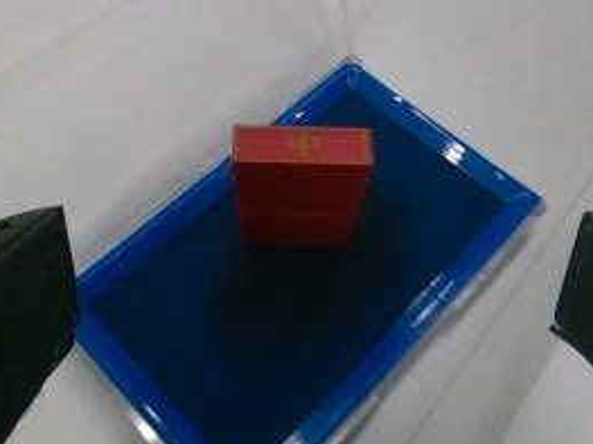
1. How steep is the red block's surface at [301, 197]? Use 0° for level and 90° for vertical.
89°
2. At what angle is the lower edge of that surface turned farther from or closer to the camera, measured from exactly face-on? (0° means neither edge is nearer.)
farther by 57°
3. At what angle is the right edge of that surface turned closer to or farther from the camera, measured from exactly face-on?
0°
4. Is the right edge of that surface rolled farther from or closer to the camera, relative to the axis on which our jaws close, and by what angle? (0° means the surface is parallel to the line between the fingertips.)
closer by 1°
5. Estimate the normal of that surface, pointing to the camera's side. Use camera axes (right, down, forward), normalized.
x=0.00, y=0.87, z=-0.50
